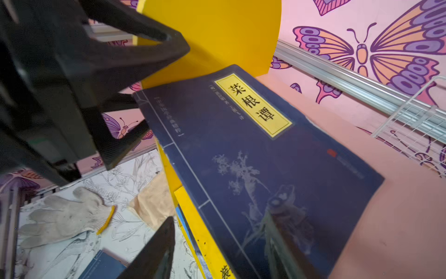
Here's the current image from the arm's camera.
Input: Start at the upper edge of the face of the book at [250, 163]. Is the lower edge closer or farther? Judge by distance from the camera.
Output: Closer
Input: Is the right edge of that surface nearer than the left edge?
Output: No
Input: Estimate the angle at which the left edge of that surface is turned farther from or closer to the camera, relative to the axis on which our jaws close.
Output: 6 degrees closer
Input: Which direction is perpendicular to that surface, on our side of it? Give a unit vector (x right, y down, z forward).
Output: (0.13, -0.60, -0.79)
